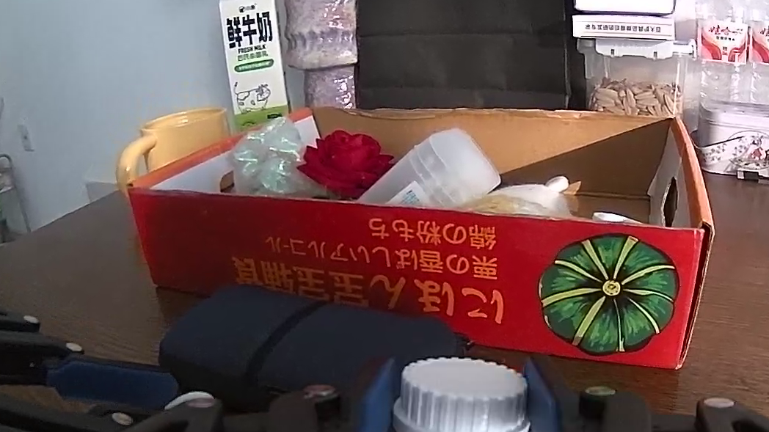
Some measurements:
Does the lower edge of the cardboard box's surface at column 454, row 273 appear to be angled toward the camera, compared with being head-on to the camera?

no

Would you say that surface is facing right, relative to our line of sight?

no

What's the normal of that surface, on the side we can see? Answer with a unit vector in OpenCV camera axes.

[-0.42, 0.41, -0.81]

